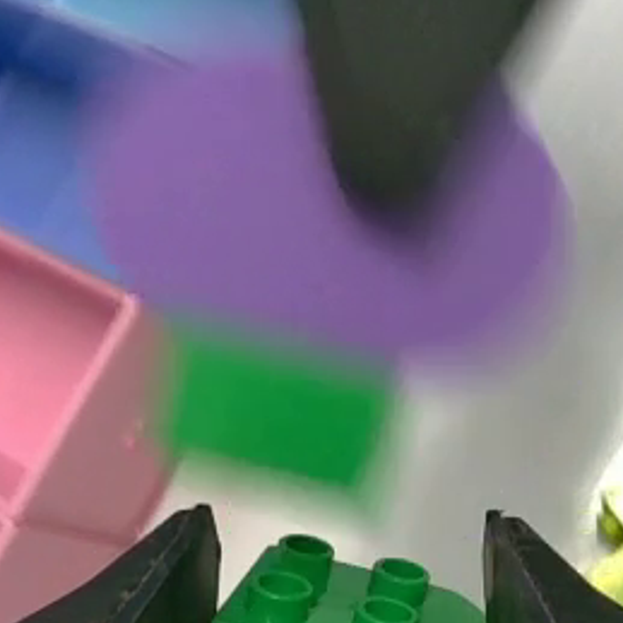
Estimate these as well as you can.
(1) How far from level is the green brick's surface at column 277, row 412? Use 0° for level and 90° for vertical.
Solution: 24°
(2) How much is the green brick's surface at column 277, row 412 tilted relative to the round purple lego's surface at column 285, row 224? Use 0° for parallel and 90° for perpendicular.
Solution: 3°
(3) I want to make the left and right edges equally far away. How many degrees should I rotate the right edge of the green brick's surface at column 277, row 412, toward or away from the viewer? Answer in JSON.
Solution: {"turn": "away", "degrees": 12}
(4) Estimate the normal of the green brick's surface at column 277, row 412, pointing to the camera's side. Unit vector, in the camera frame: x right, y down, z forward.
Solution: x=-0.17, y=0.04, z=-0.98
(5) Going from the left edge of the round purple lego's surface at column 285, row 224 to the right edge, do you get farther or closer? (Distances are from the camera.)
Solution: Closer
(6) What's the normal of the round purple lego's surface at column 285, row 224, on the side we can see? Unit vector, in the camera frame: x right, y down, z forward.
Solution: x=-0.19, y=-0.01, z=-0.98
